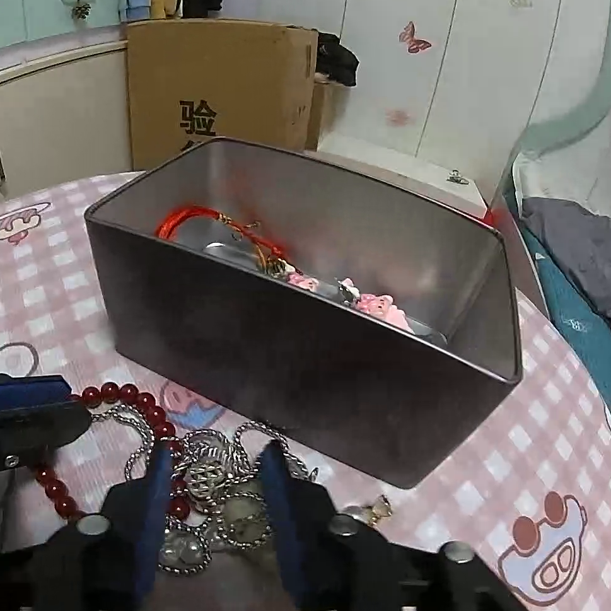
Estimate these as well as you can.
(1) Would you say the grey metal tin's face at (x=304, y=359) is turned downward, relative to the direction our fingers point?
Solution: Yes.
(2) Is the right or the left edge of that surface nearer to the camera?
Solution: Right.
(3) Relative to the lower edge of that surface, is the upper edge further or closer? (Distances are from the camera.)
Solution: Closer.
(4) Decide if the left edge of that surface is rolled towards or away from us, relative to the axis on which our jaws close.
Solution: Away.
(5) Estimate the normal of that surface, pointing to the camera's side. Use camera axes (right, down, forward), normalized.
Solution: (-0.34, 0.57, -0.74)
